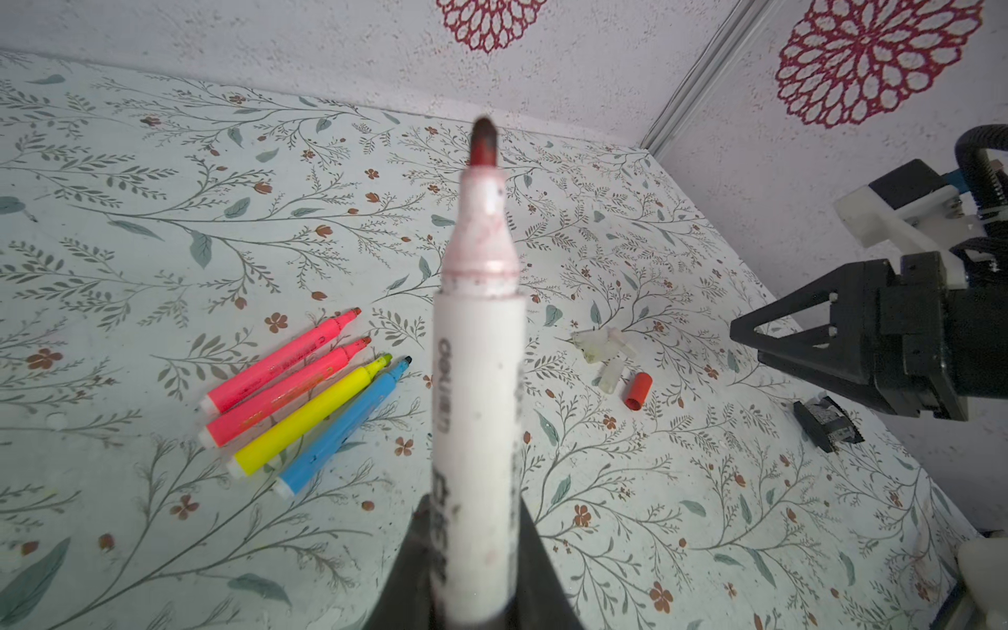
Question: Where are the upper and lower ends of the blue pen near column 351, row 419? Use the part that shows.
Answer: column 410, row 357 and column 279, row 495

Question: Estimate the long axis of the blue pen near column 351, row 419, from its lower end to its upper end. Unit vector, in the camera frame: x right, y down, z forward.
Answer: (0.46, -0.56, 0.69)

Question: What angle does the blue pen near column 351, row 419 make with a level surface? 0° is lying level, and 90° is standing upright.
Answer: 1 deg

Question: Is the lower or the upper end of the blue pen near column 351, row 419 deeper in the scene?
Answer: The upper end

